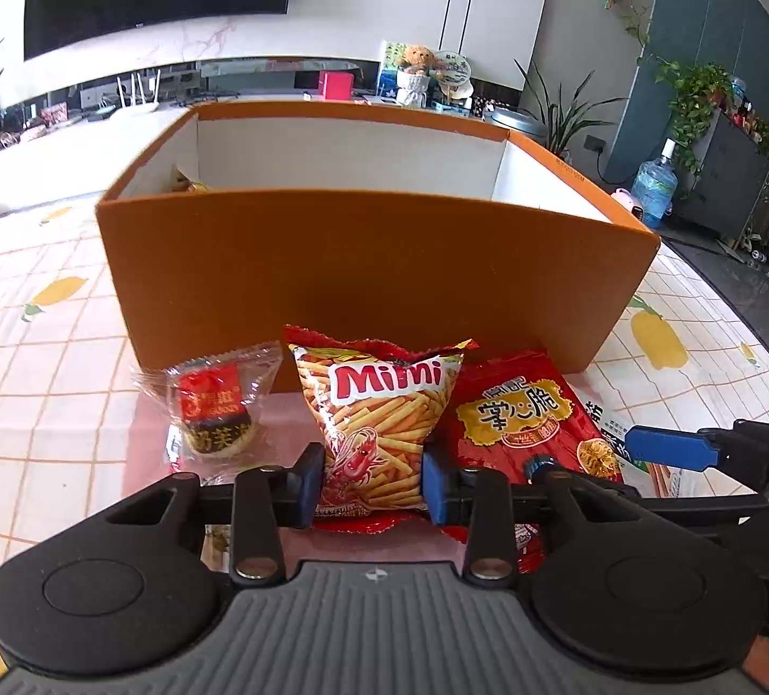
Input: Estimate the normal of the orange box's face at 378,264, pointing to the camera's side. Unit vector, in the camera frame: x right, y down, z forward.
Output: (0.21, 0.70, -0.69)
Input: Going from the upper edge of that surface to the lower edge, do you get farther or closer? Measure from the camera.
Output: farther
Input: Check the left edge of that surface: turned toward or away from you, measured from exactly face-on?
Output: toward
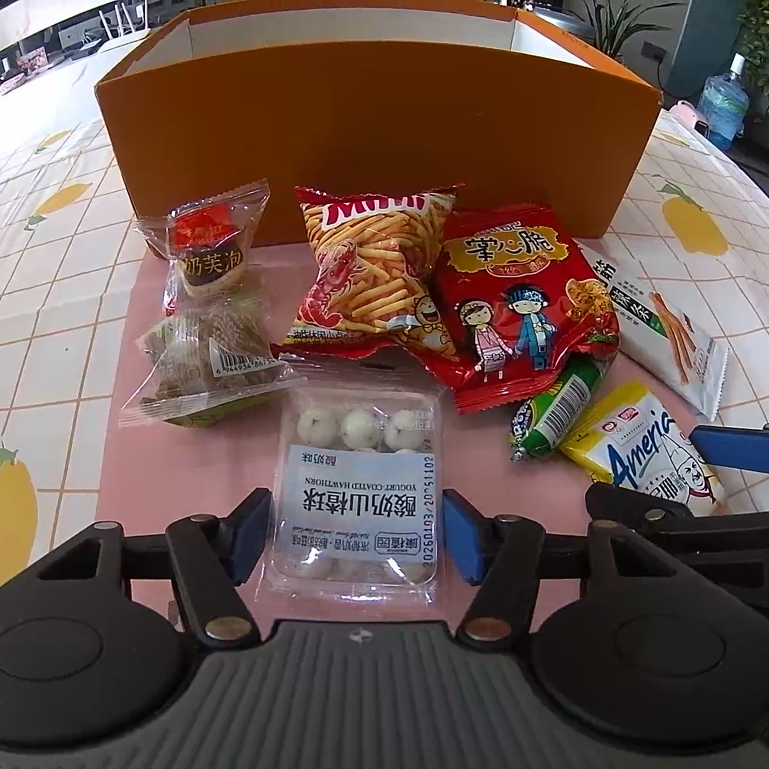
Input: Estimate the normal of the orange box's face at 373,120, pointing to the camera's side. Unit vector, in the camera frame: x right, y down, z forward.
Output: (0.15, 0.84, -0.52)
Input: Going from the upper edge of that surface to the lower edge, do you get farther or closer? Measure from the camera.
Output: farther
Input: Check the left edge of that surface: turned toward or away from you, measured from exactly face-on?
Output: toward
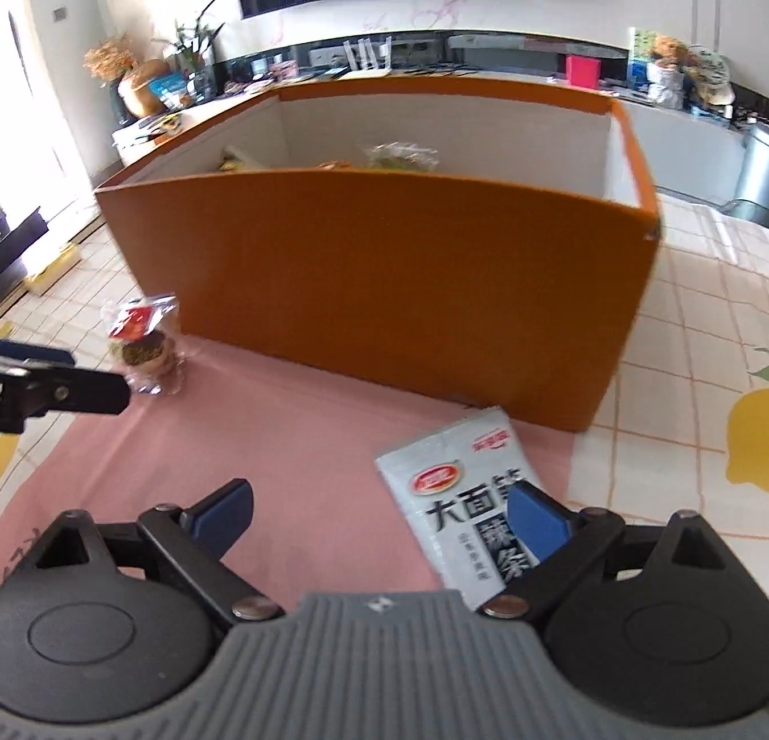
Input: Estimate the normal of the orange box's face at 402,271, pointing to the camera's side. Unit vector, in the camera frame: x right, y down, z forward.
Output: (-0.38, 0.71, -0.59)
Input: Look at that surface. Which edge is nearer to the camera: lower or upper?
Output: upper
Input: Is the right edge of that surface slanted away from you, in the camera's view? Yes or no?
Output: no
